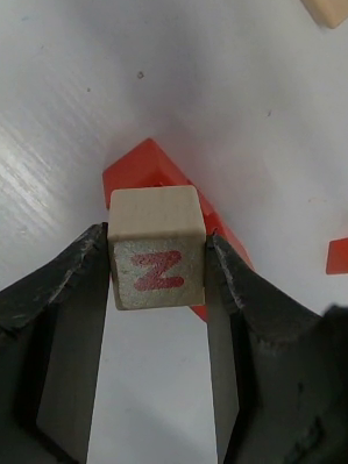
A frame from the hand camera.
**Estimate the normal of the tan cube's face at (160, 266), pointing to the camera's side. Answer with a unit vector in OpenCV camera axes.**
x=0.11, y=0.56, z=-0.82

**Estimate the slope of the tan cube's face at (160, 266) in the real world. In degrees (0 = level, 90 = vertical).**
7°.

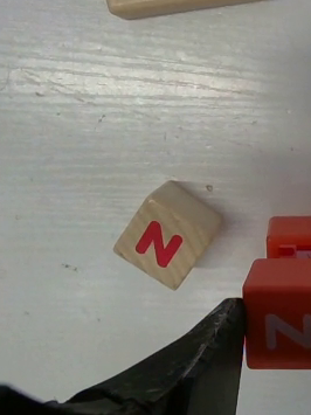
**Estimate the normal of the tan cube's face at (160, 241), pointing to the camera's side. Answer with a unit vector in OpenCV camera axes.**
x=-0.25, y=0.22, z=-0.94

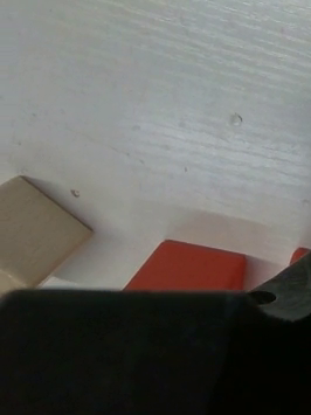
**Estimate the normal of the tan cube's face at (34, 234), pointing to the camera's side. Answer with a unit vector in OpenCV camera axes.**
x=0.50, y=-0.52, z=-0.69

